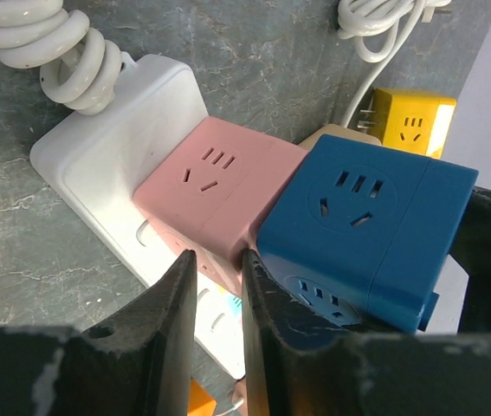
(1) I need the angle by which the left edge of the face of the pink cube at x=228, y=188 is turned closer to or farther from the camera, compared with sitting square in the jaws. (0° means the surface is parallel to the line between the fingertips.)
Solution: farther by 15°
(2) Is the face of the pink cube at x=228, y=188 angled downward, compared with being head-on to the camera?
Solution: no
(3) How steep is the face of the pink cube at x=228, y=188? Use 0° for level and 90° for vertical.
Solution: 87°
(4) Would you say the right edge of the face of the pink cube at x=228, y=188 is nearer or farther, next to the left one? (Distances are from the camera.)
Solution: nearer
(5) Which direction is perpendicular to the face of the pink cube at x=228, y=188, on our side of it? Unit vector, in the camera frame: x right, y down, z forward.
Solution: [-0.21, -0.55, -0.81]
